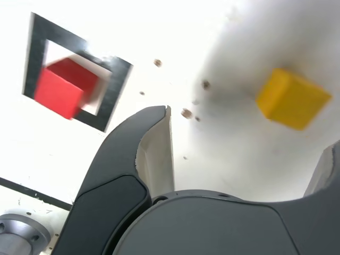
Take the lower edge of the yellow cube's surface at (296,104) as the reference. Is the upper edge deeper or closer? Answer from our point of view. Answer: closer
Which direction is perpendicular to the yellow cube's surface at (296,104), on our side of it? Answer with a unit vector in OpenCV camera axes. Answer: x=-0.13, y=0.49, z=-0.86
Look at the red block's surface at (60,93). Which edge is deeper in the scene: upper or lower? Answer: lower
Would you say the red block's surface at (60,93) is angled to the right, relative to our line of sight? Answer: no
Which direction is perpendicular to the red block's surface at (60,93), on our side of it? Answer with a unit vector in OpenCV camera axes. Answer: x=-0.11, y=0.51, z=-0.86
